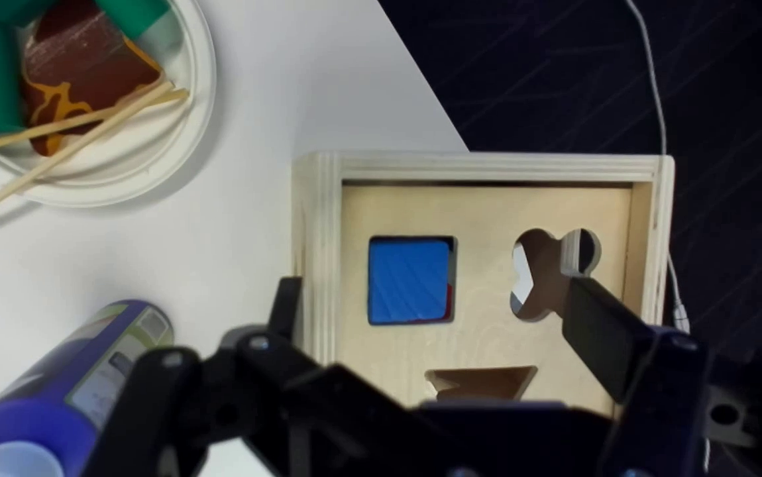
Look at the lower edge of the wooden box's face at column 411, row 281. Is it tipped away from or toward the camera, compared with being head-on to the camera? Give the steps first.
Normal (right, down, forward): (0.31, 0.21, -0.93)
Result: Away from the camera.
